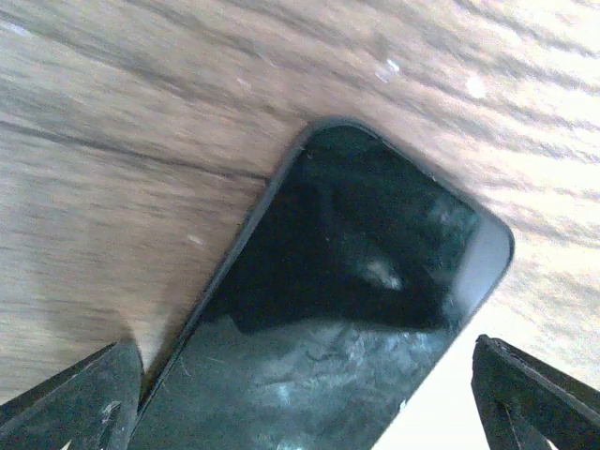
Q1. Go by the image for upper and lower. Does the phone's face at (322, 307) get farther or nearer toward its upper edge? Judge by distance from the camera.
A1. nearer

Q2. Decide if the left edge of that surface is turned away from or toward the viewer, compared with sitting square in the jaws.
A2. toward

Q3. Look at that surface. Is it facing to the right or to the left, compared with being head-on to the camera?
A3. right

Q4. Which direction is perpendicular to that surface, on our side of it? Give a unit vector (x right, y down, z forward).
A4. x=0.16, y=0.27, z=-0.95

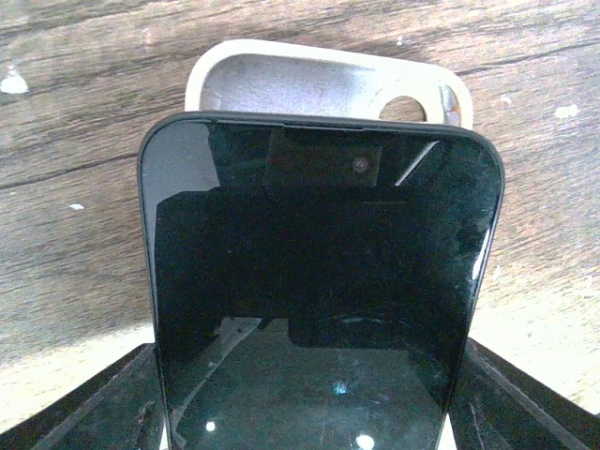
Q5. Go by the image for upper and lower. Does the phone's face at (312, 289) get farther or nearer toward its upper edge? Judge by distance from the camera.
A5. nearer

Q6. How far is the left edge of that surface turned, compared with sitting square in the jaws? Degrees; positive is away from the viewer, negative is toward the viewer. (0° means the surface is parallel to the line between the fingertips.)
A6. -2

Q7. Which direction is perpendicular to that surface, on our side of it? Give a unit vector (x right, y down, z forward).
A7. x=0.02, y=0.31, z=-0.95

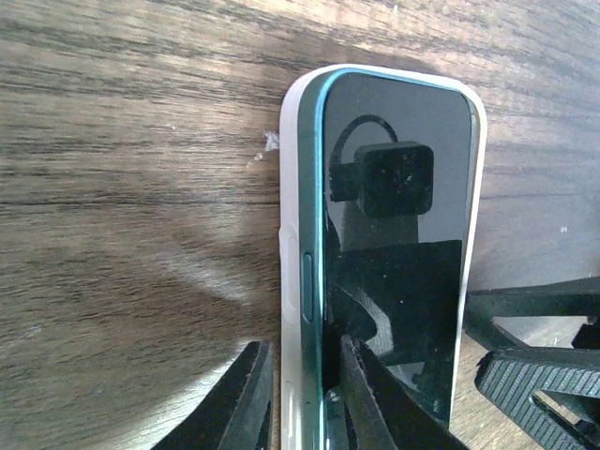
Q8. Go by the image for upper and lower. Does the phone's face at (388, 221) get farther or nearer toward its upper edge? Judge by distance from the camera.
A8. nearer

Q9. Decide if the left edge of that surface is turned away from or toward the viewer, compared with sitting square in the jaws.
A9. toward

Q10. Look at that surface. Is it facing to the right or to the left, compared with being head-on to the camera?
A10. right

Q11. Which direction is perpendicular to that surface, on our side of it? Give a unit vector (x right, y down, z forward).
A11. x=0.58, y=0.16, z=-0.80

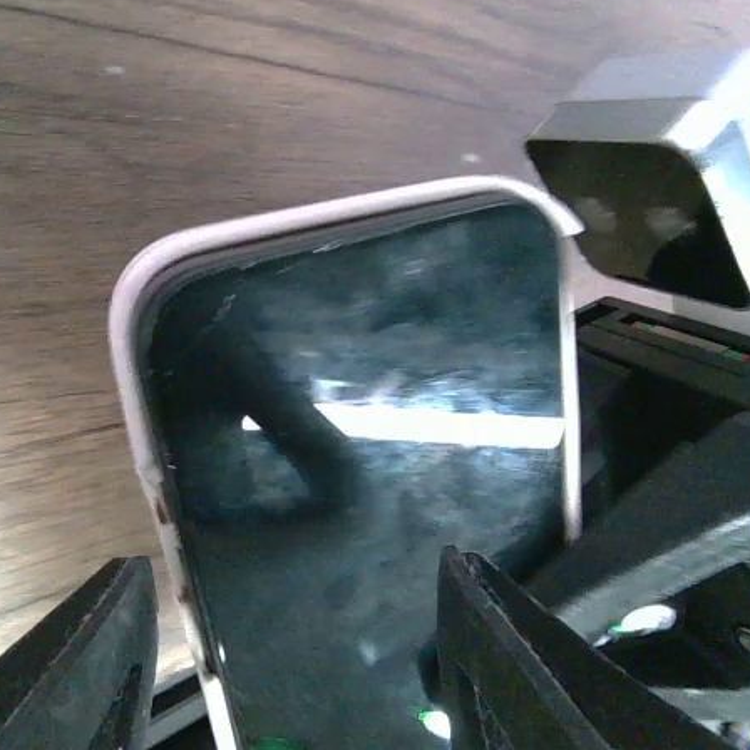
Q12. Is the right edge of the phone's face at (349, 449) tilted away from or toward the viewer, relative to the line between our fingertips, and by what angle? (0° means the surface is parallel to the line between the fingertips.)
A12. 23° away

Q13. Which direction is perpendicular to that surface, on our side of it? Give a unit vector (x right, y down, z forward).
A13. x=0.49, y=0.30, z=-0.82

